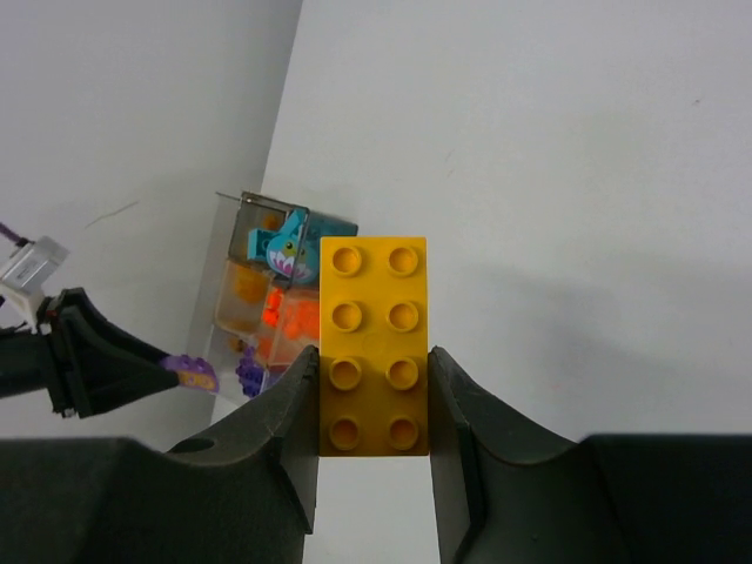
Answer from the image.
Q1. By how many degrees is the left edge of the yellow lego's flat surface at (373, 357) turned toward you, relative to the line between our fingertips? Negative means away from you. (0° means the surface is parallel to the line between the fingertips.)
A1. 2

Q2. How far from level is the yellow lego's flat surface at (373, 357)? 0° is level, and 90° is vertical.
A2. 50°

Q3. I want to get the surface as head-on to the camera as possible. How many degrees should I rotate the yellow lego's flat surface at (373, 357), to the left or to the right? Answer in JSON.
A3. {"turn": "left", "degrees": 1}

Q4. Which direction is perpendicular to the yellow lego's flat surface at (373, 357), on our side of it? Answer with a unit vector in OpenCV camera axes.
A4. x=0.02, y=-0.18, z=-0.98

